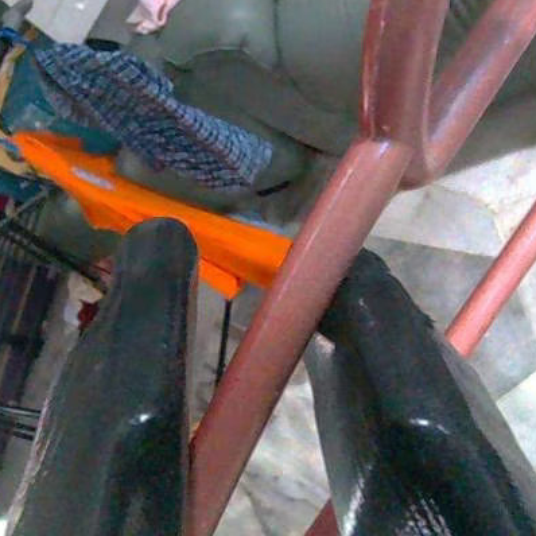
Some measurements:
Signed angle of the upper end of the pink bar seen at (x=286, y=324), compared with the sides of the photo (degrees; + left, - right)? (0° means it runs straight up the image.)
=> -28
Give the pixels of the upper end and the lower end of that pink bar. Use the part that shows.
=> (x=385, y=137) and (x=178, y=527)
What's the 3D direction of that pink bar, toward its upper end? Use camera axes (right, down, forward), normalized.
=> x=0.47, y=-0.88, z=-0.04
